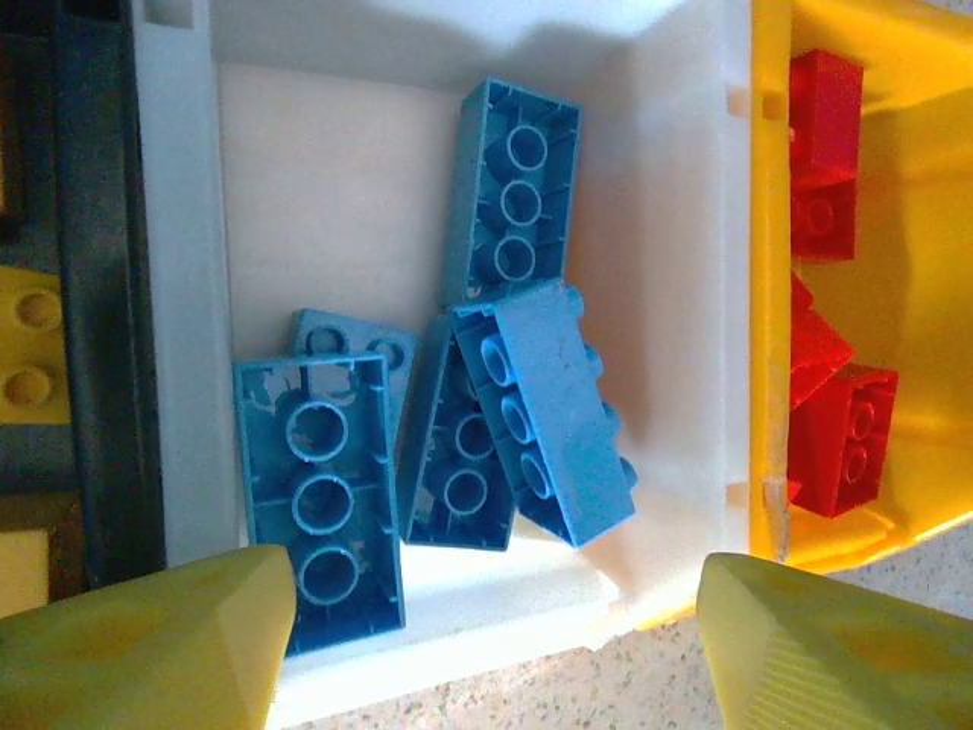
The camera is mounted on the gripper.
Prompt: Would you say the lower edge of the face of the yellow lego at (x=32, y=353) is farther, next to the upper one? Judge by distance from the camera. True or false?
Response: true

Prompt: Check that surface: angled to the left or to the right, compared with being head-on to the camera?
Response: right

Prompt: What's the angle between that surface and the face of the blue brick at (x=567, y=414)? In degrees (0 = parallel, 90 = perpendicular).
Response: 29°

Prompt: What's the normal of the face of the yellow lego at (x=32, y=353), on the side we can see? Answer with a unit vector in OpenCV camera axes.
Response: x=0.70, y=0.27, z=-0.66

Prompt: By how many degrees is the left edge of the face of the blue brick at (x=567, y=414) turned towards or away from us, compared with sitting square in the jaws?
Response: towards by 22°

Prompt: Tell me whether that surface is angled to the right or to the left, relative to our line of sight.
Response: right

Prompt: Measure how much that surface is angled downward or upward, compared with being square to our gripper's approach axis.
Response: up by 26°

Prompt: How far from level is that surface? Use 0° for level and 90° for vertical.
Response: 2°

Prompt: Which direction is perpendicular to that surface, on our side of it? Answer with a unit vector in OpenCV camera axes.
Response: x=0.36, y=0.02, z=-0.93

